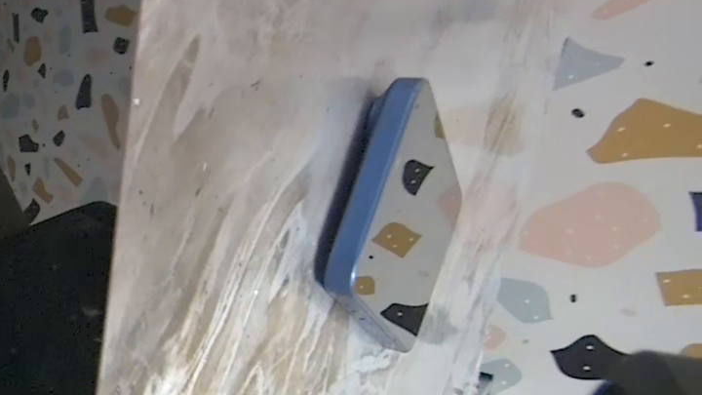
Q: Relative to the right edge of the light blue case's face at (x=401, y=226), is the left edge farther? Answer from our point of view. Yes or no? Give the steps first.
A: Normal (right, down, forward): x=0.95, y=0.19, z=-0.26
Result: no
